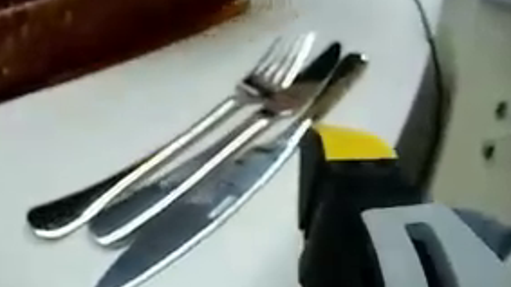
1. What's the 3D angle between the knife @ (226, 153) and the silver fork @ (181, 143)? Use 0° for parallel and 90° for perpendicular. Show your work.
Ends: left (96, 241); right (340, 46)
Axis, right to left (right, down, forward): x=-0.56, y=0.49, z=-0.67
Other ends: right (313, 33); left (32, 231)
Other axis, left to right: x=0.53, y=-0.50, z=0.69
Result: 2°
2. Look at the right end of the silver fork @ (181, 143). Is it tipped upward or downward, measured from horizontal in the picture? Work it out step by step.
Ends: right (313, 33); left (32, 231)
Result: Upward
